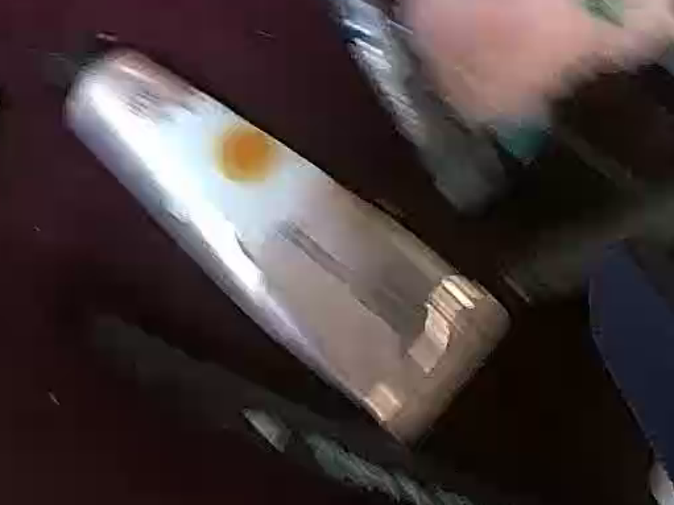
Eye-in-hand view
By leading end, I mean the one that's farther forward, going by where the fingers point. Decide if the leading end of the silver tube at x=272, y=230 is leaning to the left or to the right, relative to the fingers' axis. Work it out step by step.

Ends: left x=85, y=65; right x=464, y=386
Axis, right to left (right, down, forward): (-0.77, -0.64, 0.00)
Fingers: (-0.11, -0.52, 0.84)
Result: left

